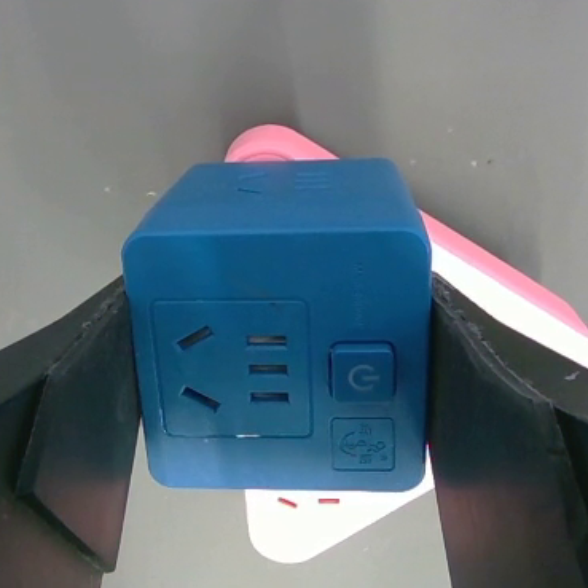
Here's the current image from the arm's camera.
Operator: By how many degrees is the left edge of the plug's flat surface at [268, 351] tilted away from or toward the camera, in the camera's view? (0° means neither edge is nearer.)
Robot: 7° away from the camera
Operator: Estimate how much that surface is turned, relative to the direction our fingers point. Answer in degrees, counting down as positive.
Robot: -32
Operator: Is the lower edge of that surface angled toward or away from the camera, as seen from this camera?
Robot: away from the camera
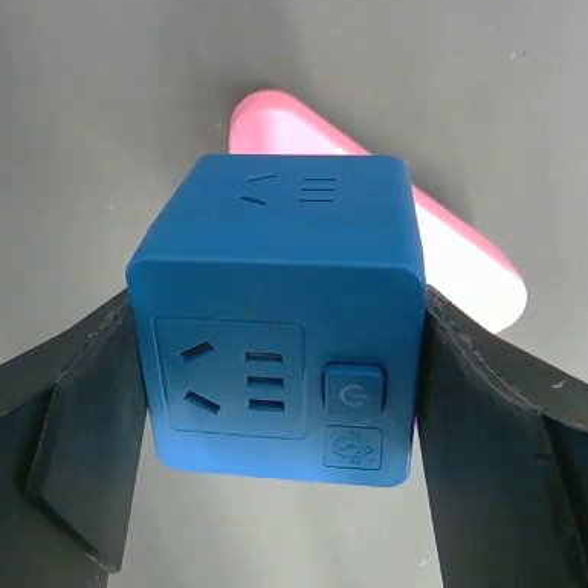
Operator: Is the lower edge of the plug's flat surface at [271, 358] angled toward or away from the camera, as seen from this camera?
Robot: away from the camera
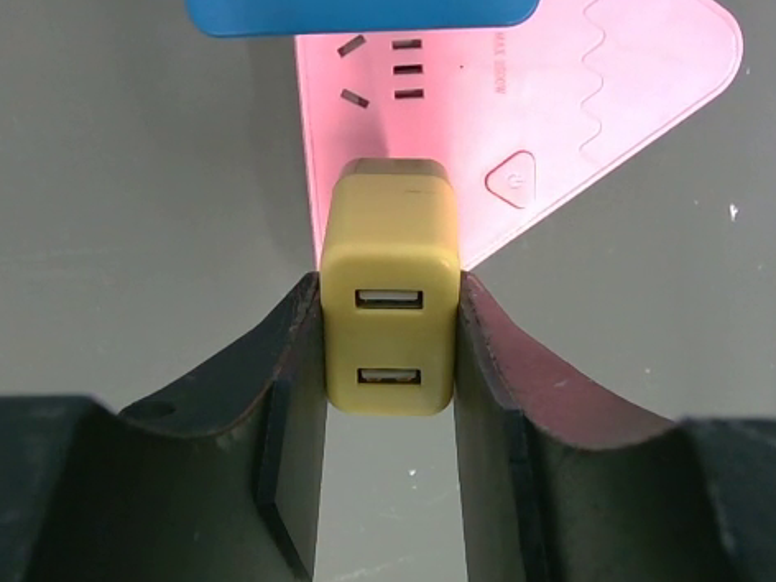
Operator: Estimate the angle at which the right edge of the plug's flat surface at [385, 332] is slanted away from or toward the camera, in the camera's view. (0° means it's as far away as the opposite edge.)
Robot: 1° away from the camera
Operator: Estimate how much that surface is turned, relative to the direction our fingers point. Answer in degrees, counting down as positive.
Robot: -28
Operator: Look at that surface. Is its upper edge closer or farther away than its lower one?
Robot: closer
